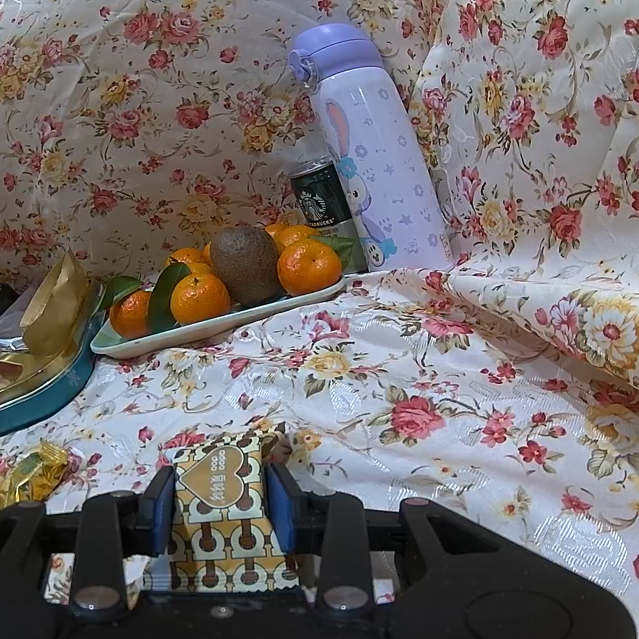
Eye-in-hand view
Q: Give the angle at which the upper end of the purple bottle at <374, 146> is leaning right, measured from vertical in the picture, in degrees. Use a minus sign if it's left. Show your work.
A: Ends: upper <324, 23>; lower <410, 275>
Result: -19
